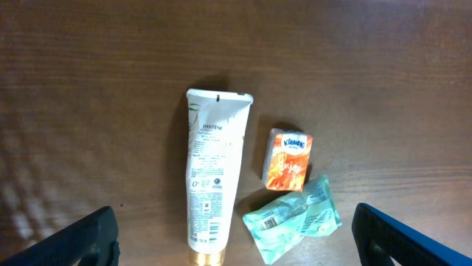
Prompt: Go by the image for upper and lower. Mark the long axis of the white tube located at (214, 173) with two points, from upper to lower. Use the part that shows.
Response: (220, 91) and (207, 265)

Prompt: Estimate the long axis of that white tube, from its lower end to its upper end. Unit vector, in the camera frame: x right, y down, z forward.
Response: [0.08, -0.99, -0.11]

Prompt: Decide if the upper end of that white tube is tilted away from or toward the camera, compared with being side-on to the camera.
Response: toward

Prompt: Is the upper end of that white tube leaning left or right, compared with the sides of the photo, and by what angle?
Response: right by 4°

